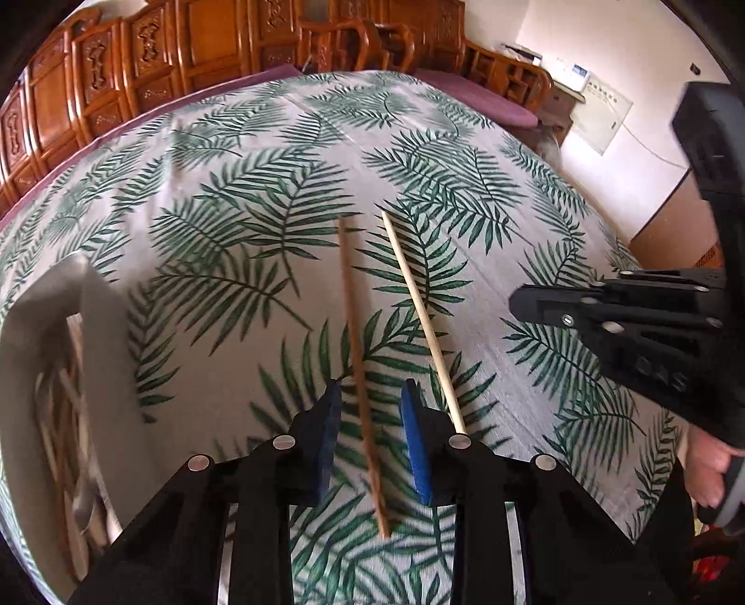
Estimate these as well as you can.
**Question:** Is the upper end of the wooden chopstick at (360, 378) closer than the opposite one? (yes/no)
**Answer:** no

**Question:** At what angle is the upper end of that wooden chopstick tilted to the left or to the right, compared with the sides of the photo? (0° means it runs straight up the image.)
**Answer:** left by 8°

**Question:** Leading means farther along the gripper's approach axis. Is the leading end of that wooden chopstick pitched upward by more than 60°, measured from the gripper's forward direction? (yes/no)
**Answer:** no

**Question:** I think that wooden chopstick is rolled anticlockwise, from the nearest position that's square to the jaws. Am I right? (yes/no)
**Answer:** yes

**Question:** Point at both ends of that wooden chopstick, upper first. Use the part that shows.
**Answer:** (340, 216) and (384, 538)

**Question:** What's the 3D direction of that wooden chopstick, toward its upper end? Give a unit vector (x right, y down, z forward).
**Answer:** x=-0.14, y=-0.86, z=0.50

